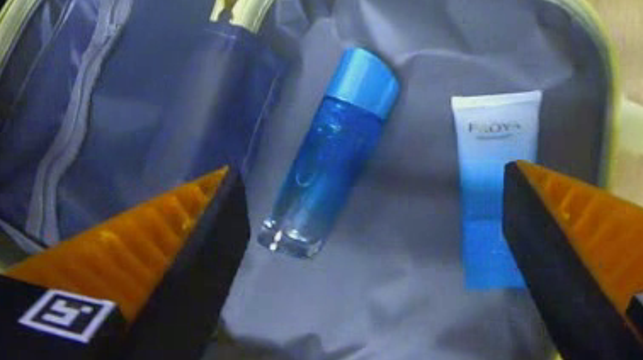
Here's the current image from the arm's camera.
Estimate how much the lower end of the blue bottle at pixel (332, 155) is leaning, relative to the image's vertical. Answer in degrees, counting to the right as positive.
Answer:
-24
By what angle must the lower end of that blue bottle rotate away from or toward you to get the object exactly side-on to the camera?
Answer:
Turn it away from me by 7 deg.
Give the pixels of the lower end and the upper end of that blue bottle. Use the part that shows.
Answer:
(286, 255) and (377, 54)
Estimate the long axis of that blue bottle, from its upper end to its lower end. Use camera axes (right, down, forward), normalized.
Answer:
[-0.36, 0.93, -0.06]
